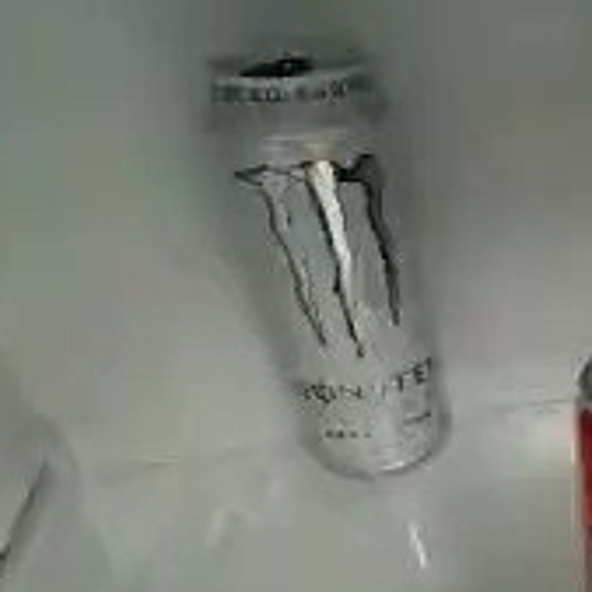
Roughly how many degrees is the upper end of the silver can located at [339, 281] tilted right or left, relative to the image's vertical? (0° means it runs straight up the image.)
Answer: 15 degrees left
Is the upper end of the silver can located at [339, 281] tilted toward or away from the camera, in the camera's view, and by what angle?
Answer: 25 degrees toward the camera
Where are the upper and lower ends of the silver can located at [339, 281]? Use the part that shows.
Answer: [281, 57] and [389, 472]
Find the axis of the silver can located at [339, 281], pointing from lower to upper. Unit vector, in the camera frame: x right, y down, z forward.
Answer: x=-0.21, y=-0.89, z=-0.40
